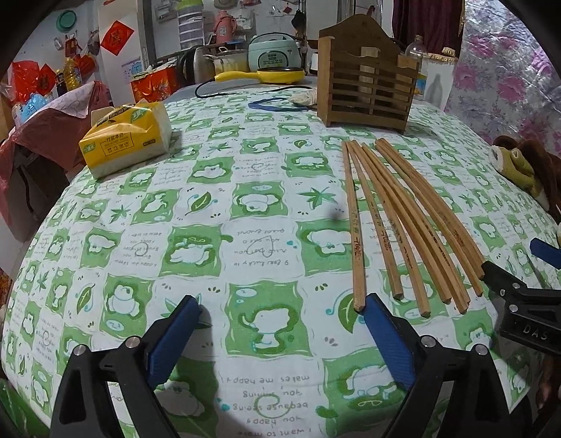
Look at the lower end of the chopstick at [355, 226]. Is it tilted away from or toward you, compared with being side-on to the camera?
toward
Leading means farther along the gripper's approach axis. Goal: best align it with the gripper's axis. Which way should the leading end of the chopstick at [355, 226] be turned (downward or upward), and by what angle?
turn it 37 deg down
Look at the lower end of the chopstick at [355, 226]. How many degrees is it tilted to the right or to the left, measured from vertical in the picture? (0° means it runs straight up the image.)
6 deg right
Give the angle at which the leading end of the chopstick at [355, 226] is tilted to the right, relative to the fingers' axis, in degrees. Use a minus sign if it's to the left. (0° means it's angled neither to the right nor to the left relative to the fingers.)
11
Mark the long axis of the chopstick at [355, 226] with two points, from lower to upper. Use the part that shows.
[360, 311] and [342, 142]
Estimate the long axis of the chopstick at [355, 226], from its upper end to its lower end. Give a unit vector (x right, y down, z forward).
(-0.15, 0.72, -0.68)
